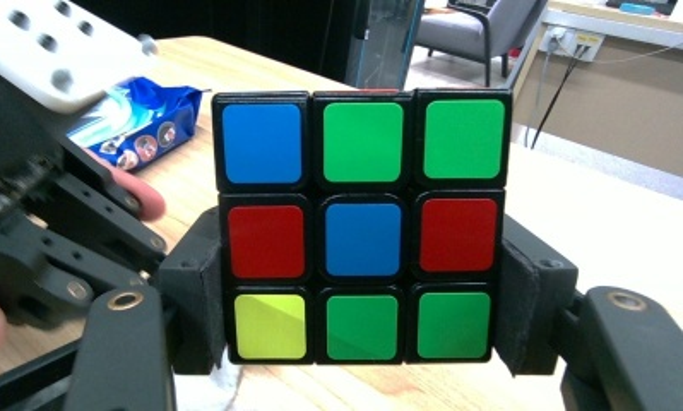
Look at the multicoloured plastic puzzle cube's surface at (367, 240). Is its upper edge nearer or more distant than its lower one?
Nearer
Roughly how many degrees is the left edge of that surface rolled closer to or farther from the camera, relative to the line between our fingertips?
Farther by 1 deg
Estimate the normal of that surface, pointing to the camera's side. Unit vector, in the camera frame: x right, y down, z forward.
[0.04, 0.19, -0.98]
